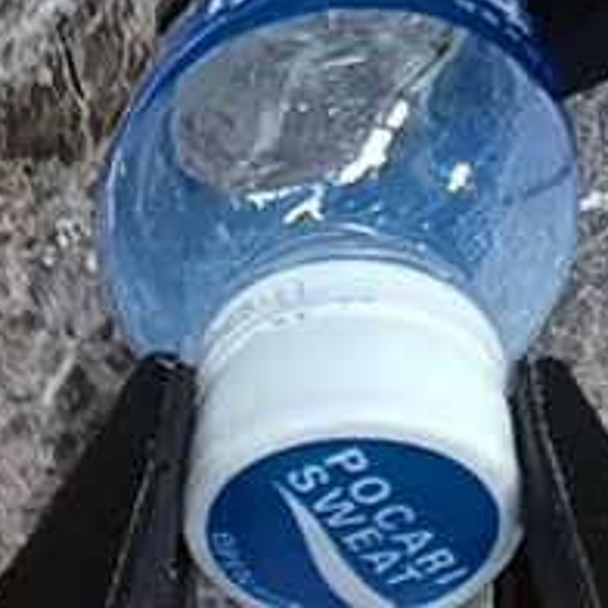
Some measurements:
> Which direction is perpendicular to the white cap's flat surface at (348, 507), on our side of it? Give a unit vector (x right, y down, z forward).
[-0.03, 0.60, -0.80]
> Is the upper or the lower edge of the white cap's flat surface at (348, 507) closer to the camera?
upper
